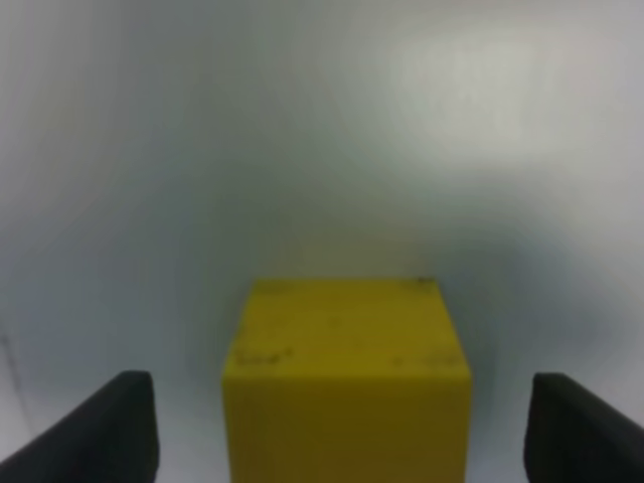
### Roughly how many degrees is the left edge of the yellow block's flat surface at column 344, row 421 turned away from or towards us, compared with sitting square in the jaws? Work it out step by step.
Normal (right, down, forward): [-0.03, 0.32, -0.95]
Line between the fingertips: [1.00, -0.01, -0.01]
Result: Away by 2 degrees

